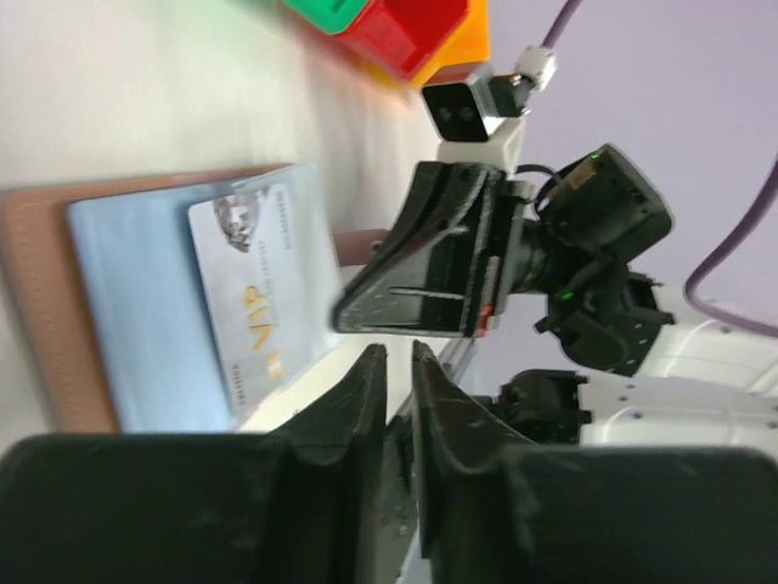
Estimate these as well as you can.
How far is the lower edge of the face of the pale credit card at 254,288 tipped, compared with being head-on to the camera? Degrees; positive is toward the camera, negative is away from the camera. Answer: 6
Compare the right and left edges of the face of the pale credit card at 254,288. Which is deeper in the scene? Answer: The right edge
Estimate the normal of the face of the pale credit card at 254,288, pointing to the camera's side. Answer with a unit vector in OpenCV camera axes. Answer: x=0.95, y=-0.05, z=-0.30
